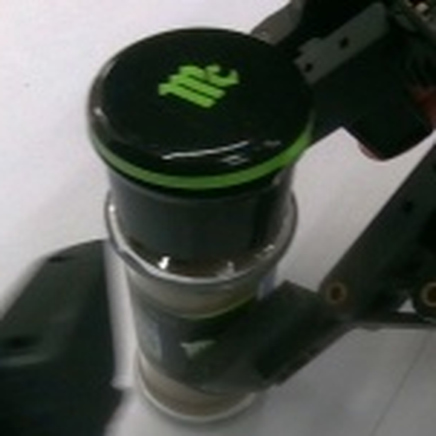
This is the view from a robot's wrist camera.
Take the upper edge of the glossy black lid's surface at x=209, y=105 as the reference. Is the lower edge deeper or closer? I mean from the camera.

Closer.

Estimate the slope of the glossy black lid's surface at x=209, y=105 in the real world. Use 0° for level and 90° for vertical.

5 degrees.

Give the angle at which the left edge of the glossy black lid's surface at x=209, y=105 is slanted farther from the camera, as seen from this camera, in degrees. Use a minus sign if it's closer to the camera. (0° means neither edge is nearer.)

0

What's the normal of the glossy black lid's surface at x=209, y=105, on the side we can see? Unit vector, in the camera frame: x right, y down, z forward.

x=0.01, y=-0.61, z=-0.79

